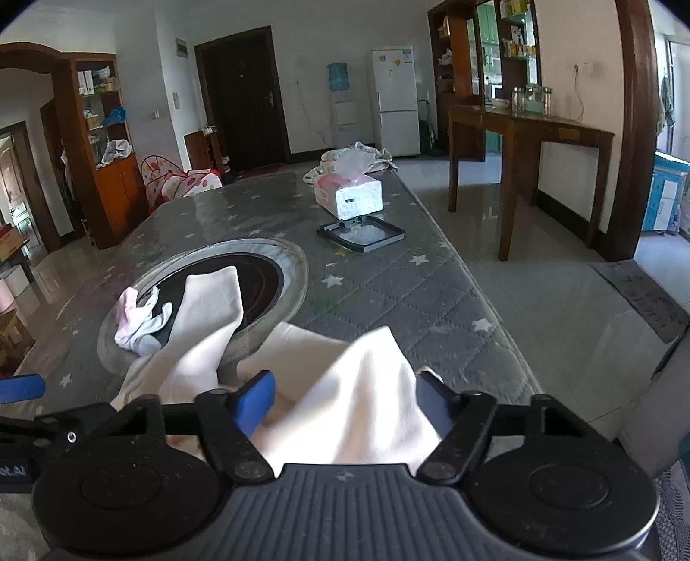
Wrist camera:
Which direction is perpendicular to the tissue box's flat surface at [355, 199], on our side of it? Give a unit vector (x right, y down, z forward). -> x=0.37, y=0.36, z=-0.86
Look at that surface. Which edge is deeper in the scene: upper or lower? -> Lower
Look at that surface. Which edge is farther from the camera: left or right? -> Right
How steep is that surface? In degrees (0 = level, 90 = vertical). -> 83°
